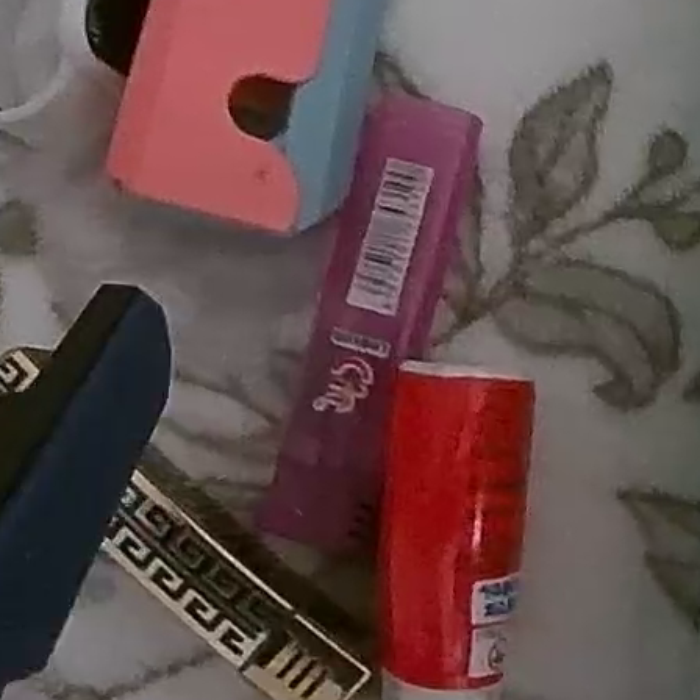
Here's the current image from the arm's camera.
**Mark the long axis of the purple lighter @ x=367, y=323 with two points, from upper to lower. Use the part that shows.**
x=435, y=102 and x=300, y=543

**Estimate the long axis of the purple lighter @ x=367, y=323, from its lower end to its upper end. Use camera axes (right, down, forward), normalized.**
x=0.30, y=-0.95, z=0.03

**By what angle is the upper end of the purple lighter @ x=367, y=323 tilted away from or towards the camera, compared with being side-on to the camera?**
away from the camera by 4 deg

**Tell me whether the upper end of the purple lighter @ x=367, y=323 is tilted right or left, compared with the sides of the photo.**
right

